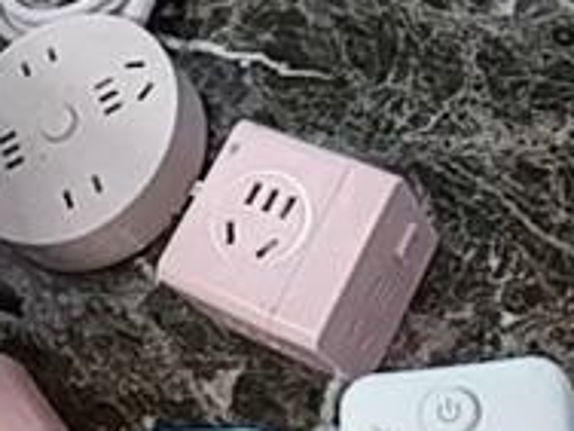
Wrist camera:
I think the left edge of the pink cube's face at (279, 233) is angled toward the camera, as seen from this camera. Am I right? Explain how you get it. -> Normal (right, down, forward): x=-0.33, y=-0.36, z=-0.87
Result: no
